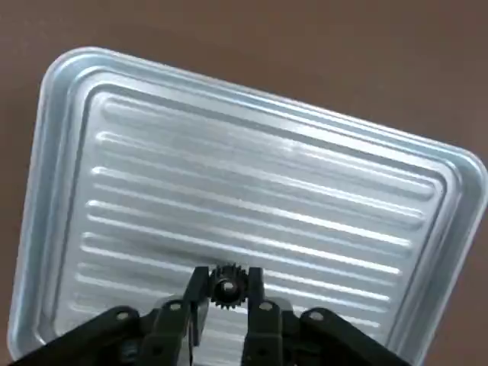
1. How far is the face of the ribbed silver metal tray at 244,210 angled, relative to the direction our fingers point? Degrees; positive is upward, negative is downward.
-4
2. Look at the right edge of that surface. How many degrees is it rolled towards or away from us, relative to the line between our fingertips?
5 degrees away.
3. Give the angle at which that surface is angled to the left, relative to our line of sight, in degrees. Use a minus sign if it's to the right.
-4
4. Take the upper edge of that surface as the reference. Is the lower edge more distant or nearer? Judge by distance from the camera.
More distant.
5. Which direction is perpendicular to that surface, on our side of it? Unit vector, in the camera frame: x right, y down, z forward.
x=0.06, y=0.18, z=-0.98
